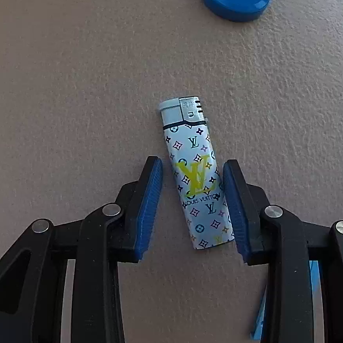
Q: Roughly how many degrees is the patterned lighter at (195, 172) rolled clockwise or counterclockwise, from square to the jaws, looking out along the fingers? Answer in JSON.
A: {"direction": "counterclockwise", "degrees": 15}
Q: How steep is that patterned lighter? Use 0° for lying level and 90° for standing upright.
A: 1°.
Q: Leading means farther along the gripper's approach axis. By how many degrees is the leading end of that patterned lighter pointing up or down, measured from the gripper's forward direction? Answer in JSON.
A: {"direction": "up", "degrees": 59}
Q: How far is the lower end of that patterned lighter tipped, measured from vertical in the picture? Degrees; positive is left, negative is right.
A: -13
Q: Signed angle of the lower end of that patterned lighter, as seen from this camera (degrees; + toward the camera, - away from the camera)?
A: -2
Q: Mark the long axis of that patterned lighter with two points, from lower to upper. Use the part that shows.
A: (213, 247) and (178, 97)
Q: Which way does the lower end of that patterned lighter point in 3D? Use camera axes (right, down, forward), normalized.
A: [0.21, 0.98, 0.01]
